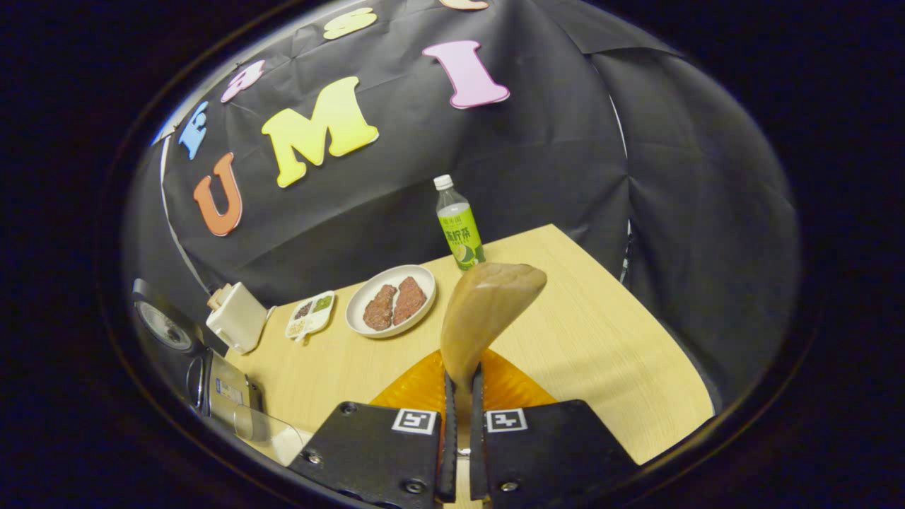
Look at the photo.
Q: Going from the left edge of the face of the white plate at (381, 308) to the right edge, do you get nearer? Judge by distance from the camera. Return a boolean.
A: True
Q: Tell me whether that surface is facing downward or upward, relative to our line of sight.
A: Up.
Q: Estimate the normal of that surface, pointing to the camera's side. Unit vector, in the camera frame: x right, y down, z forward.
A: [-0.35, -0.78, -0.52]
